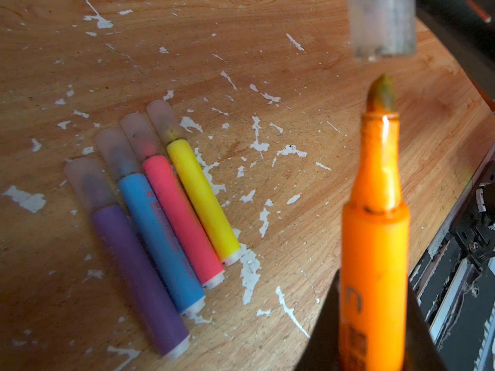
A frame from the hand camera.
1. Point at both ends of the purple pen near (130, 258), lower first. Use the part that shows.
(181, 354) and (76, 159)
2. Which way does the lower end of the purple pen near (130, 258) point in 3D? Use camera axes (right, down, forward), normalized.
x=0.51, y=0.84, z=-0.17
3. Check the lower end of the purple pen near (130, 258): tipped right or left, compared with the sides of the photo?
Right.
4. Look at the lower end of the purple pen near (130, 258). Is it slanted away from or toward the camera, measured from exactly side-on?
Toward the camera.
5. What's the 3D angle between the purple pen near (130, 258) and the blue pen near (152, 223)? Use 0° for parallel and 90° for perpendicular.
2 degrees.
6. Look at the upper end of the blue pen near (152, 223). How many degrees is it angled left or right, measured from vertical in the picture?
27 degrees left.
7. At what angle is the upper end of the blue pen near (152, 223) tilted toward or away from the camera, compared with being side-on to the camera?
13 degrees away from the camera.
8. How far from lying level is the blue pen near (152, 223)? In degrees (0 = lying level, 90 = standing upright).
0 degrees.
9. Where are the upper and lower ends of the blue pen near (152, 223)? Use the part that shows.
(104, 129) and (197, 312)
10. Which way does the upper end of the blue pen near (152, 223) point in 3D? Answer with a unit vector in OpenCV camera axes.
x=-0.48, y=-0.86, z=0.17
